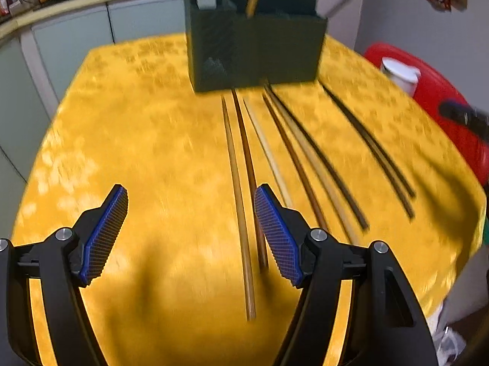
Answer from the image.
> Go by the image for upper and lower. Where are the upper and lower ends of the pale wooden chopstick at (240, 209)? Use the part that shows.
(222, 96) and (251, 320)
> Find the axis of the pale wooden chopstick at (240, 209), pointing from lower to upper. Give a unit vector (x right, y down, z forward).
x=-0.15, y=-0.81, z=0.57
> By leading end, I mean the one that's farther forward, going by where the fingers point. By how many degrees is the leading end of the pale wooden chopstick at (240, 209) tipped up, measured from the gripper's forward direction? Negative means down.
26
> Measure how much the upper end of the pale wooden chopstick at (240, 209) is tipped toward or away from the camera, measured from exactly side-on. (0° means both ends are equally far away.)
38° away.
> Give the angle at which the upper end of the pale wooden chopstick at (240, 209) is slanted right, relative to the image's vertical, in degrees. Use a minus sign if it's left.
-7
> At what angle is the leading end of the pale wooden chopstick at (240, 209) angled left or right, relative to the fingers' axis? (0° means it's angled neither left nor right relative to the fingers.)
1° right.
